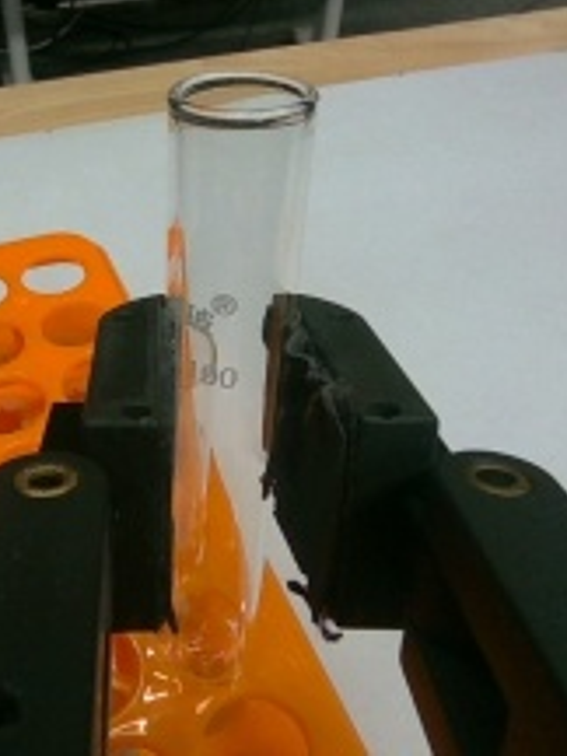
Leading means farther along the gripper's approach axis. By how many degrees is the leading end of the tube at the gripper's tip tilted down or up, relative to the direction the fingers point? 72 degrees down
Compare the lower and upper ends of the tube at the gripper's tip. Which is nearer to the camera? upper
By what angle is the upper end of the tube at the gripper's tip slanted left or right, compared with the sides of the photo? 2 degrees right
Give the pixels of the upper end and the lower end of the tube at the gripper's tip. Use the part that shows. [235, 74] and [215, 678]
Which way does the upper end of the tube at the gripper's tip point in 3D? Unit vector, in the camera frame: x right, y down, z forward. [0.07, -0.78, -0.62]
